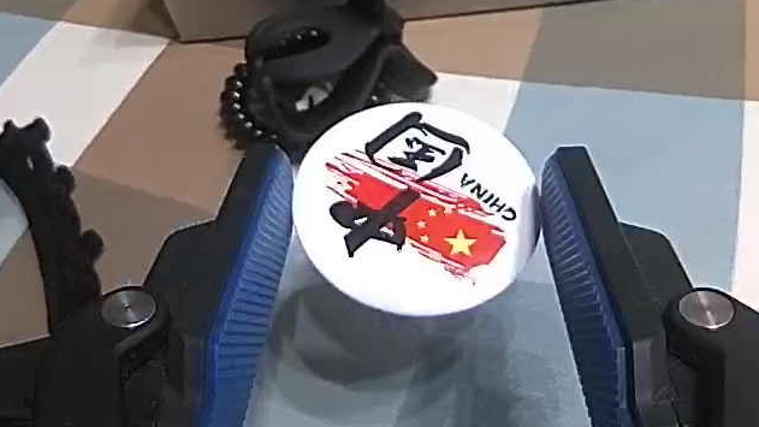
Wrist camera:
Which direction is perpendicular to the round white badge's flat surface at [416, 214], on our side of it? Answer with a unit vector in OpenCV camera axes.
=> x=0.00, y=-0.43, z=-0.90
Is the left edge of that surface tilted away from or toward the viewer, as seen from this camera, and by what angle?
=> Toward by 2°
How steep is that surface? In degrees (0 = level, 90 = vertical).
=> 16°
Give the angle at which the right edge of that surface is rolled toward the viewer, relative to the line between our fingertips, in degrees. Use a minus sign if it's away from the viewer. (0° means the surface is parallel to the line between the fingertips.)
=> -2
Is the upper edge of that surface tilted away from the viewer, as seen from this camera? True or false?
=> True
